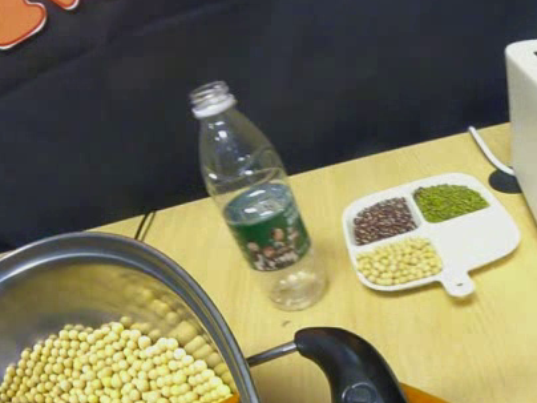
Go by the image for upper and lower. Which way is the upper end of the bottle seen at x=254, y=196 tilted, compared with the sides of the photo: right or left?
left
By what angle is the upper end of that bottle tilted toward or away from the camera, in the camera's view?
toward by 23 degrees
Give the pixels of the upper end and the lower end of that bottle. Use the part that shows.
x=203, y=85 and x=308, y=307
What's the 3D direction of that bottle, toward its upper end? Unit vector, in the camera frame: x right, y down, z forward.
(-0.35, -0.86, -0.37)
